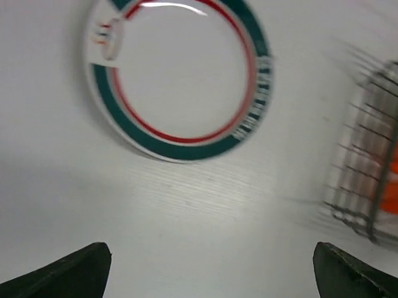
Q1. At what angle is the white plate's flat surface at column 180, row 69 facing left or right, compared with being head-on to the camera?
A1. right by 16 degrees

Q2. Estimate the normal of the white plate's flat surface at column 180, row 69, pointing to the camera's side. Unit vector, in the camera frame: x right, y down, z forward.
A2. [0.32, -0.06, -0.95]

